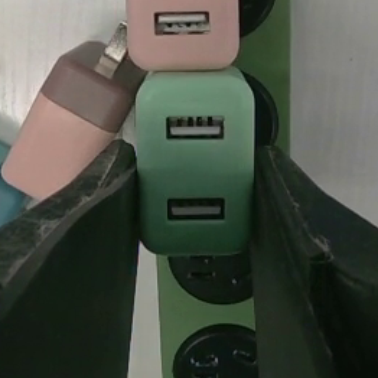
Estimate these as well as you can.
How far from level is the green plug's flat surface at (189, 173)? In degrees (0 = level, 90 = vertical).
3 deg
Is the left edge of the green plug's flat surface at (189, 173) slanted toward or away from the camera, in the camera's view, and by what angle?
away from the camera by 1 deg
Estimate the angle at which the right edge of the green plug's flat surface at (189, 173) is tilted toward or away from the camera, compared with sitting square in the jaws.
0 deg
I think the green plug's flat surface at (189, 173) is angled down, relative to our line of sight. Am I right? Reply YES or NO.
YES
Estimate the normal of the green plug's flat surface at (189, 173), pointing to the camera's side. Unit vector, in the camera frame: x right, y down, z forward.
x=-0.02, y=0.30, z=-0.95
